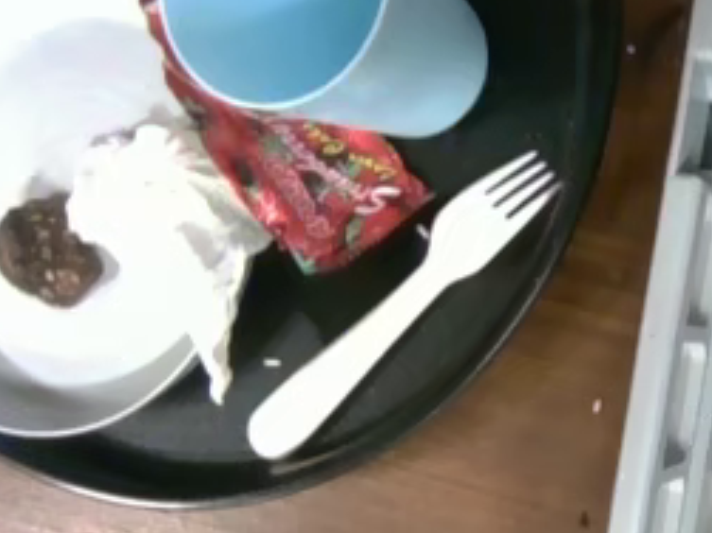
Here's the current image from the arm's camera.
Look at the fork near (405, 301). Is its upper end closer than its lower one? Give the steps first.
Ends: upper (542, 162); lower (257, 452)
Axis, lower to upper (right, down, forward): (0.62, -0.69, -0.36)
Result: yes
